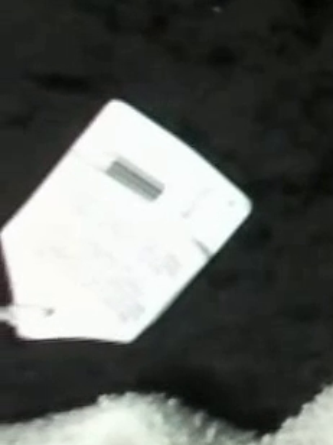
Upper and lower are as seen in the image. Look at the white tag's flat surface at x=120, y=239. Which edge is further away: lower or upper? The lower edge.
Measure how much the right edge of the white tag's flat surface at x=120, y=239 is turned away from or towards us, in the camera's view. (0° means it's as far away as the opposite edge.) 34° towards us.
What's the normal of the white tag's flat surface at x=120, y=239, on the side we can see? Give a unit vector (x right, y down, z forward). (-0.50, 0.34, -0.80)
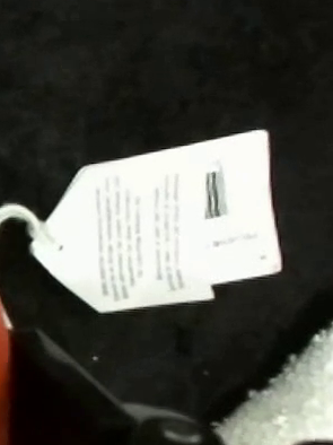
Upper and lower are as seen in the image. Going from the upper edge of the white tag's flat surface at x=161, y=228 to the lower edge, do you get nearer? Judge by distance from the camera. No.
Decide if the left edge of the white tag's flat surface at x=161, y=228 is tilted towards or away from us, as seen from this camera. Towards us.
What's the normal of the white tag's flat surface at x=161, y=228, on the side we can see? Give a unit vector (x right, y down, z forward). (0.46, 0.16, -0.87)
